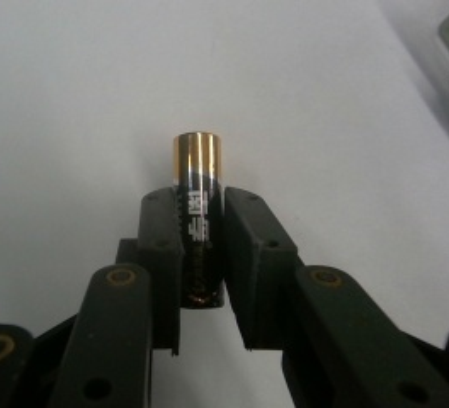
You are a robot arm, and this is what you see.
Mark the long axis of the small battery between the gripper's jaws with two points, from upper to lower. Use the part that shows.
(196, 132) and (203, 308)

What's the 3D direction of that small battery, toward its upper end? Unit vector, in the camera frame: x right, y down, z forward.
(-0.04, -1.00, 0.06)

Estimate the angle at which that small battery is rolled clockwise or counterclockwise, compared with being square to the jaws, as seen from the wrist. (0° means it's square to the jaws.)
2 deg counterclockwise.

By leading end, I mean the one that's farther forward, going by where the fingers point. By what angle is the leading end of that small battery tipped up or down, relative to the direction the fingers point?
68 deg up.

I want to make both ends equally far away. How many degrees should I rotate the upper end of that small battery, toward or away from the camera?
Turn it 1 deg toward the camera.

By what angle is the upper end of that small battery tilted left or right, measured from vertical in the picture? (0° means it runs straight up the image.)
2 deg left.

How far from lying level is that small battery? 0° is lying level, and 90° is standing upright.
8 deg.

